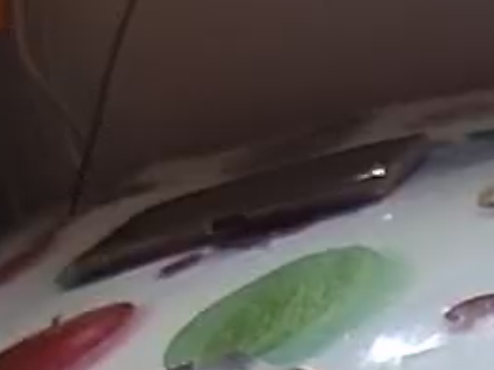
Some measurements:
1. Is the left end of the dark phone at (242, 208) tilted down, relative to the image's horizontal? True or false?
True
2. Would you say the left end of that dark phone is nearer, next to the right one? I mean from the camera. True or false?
False
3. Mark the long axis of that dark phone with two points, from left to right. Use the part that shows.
(57, 271) and (432, 159)
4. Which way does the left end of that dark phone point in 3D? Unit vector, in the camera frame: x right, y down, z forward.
(-0.87, 0.21, 0.45)
